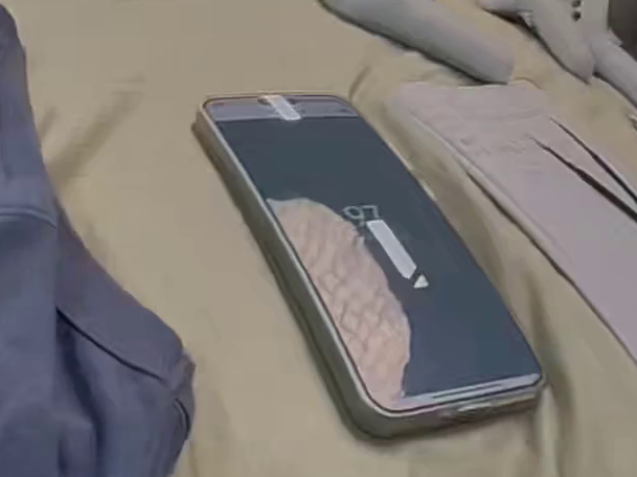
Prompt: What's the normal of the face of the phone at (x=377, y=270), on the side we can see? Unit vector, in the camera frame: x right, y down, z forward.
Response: x=0.28, y=-0.72, z=-0.64

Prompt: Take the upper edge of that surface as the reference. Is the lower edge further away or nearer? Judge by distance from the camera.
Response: nearer

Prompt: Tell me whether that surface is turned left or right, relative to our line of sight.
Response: right

